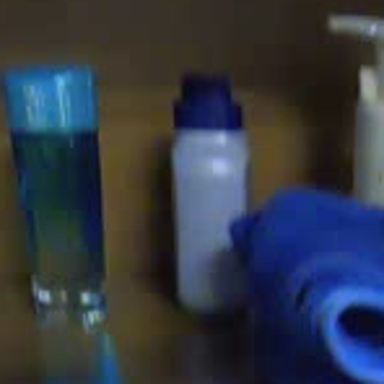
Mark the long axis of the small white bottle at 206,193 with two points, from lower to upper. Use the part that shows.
195,314 and 212,75
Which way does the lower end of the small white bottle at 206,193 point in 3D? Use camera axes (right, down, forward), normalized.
[-0.09, 1.00, 0.04]
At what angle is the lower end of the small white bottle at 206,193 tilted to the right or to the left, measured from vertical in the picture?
Left by 4 degrees.
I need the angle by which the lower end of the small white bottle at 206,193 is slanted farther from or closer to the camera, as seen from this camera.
Farther by 2 degrees.
